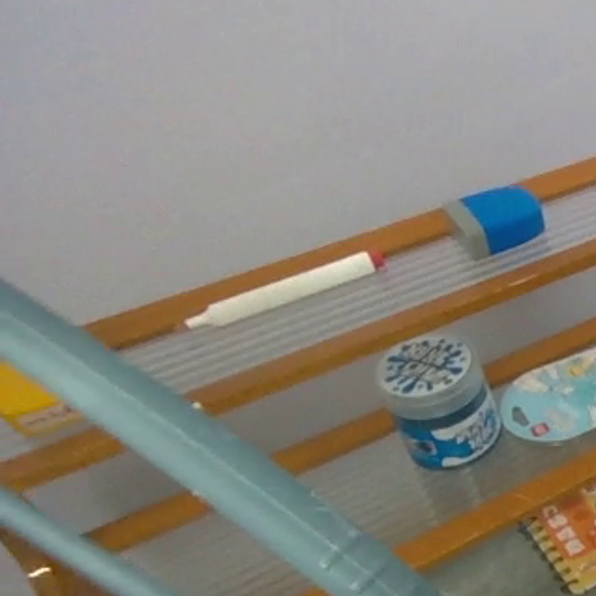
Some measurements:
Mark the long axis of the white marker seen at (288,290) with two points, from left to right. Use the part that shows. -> (185,326) and (382,257)
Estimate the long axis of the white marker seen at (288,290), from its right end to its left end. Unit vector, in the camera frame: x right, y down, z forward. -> [-0.92, 0.40, 0.01]
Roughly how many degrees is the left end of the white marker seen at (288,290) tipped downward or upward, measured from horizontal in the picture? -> Downward by 19°.
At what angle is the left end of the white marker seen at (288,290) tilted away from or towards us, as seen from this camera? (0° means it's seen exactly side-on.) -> Away from us by 1°.
